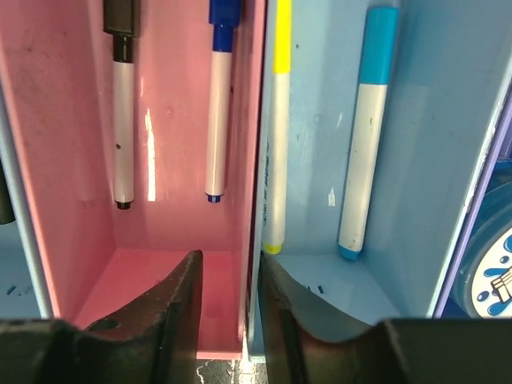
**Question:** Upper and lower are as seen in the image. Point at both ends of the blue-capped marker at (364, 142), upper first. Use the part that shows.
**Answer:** (382, 7) and (348, 259)

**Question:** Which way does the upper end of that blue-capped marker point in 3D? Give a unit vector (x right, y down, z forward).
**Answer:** x=0.02, y=-0.94, z=-0.33

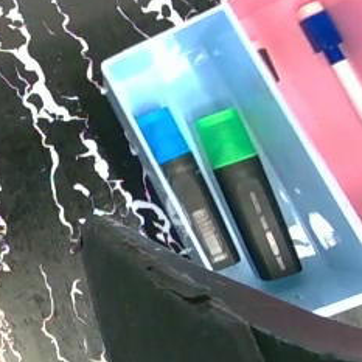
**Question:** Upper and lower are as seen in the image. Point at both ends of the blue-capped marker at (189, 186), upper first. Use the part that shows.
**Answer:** (152, 110) and (228, 266)

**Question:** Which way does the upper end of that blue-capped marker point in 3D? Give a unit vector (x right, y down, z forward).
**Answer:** x=-0.41, y=-0.90, z=-0.13

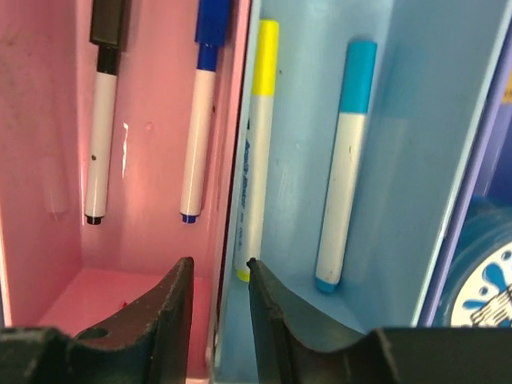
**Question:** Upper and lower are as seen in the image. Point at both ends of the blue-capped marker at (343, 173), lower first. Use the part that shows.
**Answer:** (325, 292) and (362, 40)

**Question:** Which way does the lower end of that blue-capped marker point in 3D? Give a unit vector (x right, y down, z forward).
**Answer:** x=-0.08, y=0.98, z=0.20

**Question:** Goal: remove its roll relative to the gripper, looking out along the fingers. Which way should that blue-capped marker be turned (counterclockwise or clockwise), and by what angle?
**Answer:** Turn it 4° counterclockwise.

